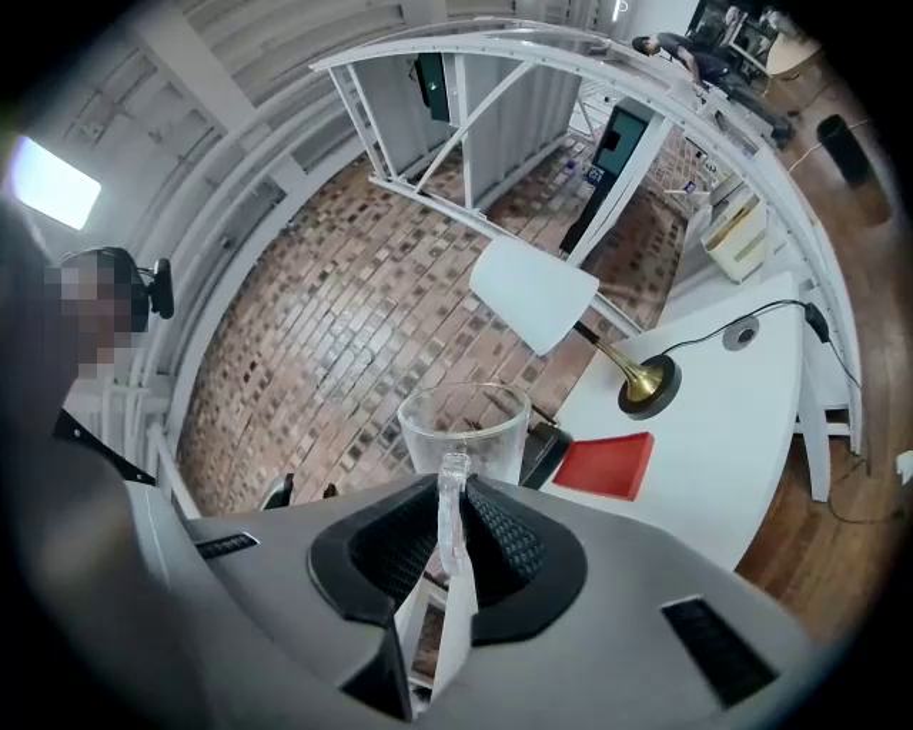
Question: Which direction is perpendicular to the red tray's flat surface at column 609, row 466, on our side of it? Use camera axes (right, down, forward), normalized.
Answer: (-0.81, -0.58, 0.13)

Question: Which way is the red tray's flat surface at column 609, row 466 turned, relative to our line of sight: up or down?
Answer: Up

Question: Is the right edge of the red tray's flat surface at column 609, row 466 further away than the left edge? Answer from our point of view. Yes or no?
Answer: No

